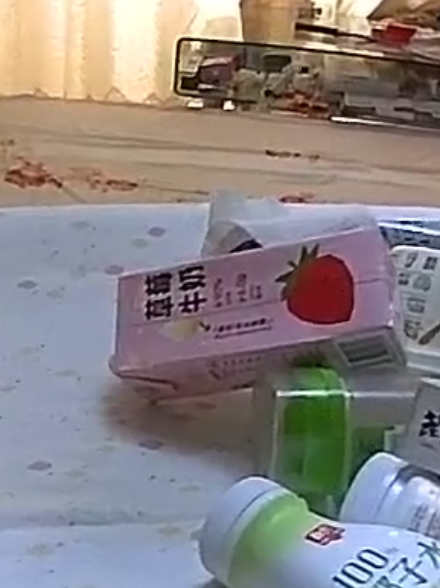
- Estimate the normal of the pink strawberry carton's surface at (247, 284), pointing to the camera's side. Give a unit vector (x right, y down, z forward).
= (-0.37, -0.42, -0.83)
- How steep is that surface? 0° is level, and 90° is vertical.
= 42 deg
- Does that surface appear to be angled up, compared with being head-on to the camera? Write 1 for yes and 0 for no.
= 1
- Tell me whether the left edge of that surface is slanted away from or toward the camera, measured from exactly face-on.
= away
